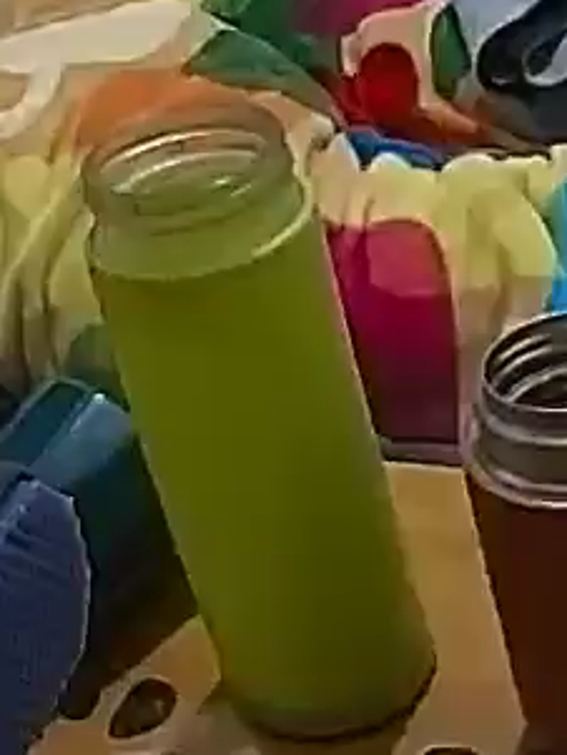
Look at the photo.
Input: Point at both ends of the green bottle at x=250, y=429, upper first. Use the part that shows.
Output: x=177, y=116 and x=338, y=738
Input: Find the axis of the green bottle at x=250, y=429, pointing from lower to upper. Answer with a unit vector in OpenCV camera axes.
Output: x=-0.19, y=-0.84, z=-0.51
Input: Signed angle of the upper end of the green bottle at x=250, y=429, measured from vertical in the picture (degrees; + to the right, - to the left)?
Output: -15
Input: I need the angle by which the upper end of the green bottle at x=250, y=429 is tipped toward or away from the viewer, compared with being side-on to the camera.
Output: Toward the viewer by 33 degrees.
